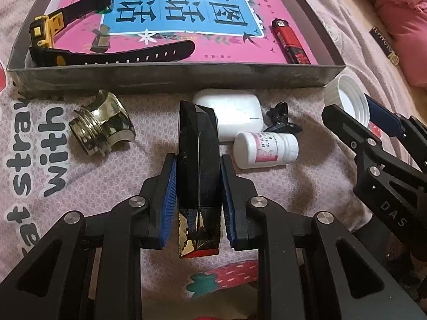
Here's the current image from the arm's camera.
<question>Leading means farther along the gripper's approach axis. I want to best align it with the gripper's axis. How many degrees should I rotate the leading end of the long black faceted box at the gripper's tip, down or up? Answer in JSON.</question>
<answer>{"turn": "down", "degrees": 55}</answer>
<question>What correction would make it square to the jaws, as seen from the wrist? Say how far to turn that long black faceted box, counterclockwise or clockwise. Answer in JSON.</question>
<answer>{"turn": "clockwise", "degrees": 3}</answer>
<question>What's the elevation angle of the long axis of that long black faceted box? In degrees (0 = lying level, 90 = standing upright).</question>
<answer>7°</answer>
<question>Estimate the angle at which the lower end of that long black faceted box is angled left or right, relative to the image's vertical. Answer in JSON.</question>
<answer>{"direction": "right", "degrees": 3}</answer>
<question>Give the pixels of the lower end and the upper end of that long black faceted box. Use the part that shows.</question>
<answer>(203, 257) and (196, 100)</answer>
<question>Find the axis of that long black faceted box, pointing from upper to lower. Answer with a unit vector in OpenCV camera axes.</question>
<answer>(0.06, 1.00, -0.08)</answer>
